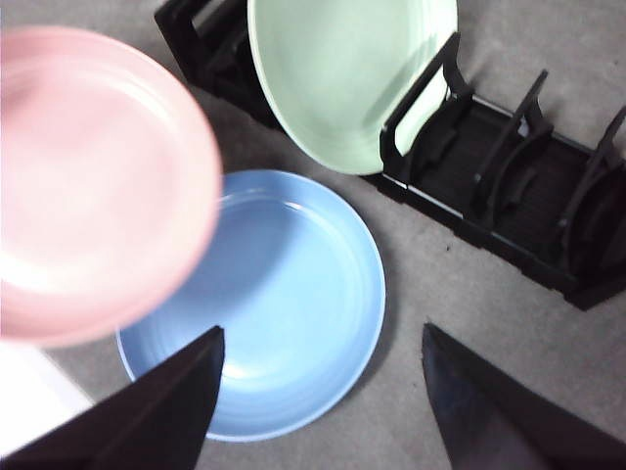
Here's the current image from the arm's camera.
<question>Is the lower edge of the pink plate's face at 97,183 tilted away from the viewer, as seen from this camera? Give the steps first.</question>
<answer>Normal (right, down, forward): (0.11, -0.11, -0.99)
Result: No</answer>
